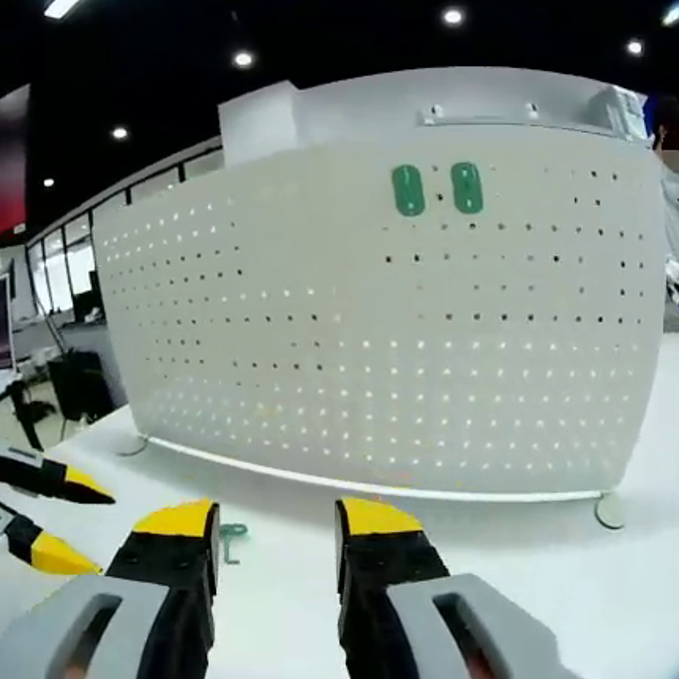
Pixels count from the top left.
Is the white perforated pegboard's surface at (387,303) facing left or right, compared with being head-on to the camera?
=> Left
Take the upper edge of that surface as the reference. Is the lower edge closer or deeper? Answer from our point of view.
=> Deeper
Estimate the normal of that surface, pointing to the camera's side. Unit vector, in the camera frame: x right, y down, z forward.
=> [-0.29, 0.28, -0.91]
